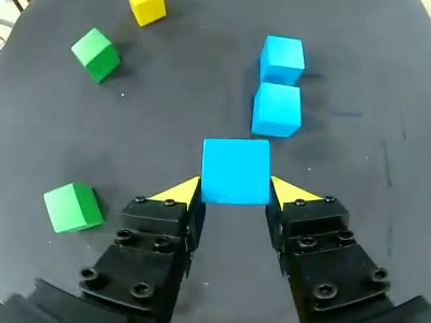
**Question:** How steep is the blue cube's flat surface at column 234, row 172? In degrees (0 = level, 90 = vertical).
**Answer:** 5 degrees

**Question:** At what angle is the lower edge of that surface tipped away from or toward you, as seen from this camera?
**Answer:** 4 degrees toward

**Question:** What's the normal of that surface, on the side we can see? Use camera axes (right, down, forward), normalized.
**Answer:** (-0.05, -0.12, -0.99)

